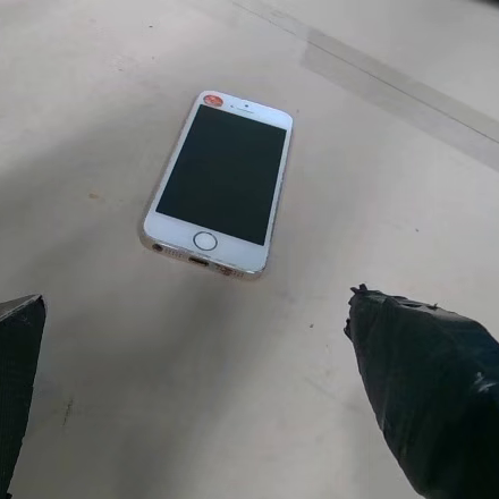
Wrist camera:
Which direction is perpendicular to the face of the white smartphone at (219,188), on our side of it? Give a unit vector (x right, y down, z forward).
[0.30, -0.59, -0.75]
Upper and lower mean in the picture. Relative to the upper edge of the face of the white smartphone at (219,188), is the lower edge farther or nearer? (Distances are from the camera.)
Nearer.
